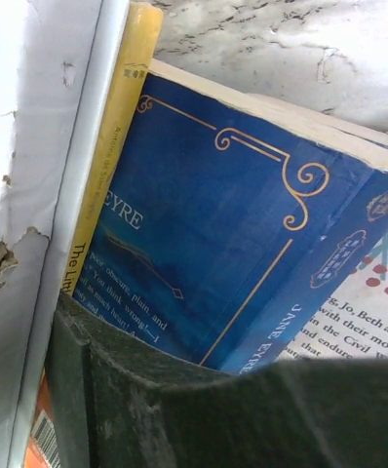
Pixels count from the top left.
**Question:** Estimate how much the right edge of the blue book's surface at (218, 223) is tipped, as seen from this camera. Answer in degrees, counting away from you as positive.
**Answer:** -31

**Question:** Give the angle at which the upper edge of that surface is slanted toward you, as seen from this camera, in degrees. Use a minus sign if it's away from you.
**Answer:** 6

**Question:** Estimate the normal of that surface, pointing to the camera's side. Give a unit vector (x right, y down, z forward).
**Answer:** [-0.55, 0.10, -0.83]

